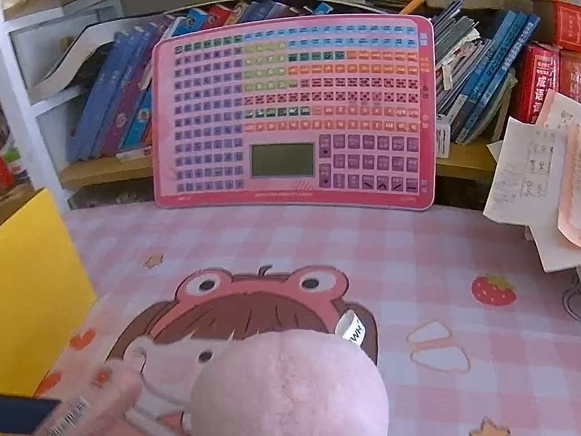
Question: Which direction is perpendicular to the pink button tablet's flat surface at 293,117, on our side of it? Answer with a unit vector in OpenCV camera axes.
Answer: x=-0.26, y=0.08, z=-0.96

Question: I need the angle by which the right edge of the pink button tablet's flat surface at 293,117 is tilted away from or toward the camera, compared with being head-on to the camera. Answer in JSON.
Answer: {"direction": "toward", "degrees": 15}

